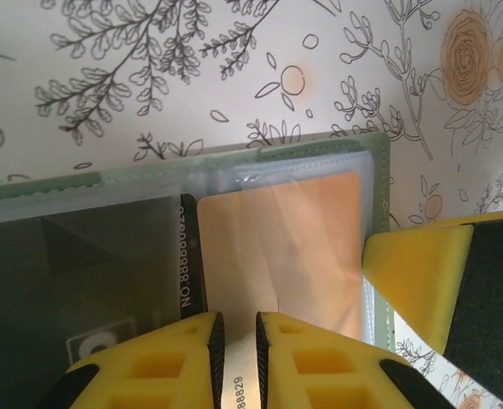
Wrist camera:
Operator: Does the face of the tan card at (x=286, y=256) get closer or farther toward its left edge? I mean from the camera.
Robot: Closer
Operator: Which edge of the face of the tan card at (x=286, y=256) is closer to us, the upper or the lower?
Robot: The upper edge
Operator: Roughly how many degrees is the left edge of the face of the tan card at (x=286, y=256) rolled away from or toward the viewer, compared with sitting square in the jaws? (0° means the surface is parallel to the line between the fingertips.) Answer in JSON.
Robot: {"direction": "toward", "degrees": 27}
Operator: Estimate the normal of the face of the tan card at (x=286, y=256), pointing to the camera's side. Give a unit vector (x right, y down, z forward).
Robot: [0.50, 0.13, -0.86]
